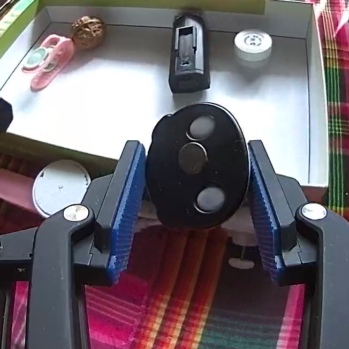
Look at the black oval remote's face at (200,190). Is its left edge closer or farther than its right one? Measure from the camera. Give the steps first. Normal (right, down, forward): (-0.36, 0.04, -0.93)
Result: Farther.
